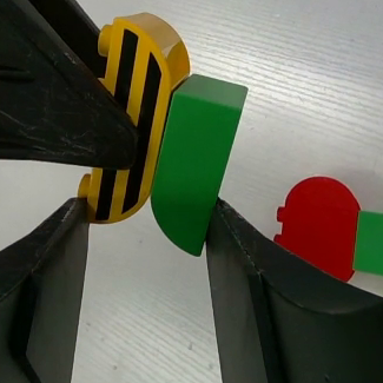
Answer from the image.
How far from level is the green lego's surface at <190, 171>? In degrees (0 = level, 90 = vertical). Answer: 34 degrees
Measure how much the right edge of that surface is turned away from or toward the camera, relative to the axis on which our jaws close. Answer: Toward by 9 degrees
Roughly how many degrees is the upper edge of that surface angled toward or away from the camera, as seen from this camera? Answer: Toward by 21 degrees
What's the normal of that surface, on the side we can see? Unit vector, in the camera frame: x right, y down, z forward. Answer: [-0.08, 0.40, -0.91]
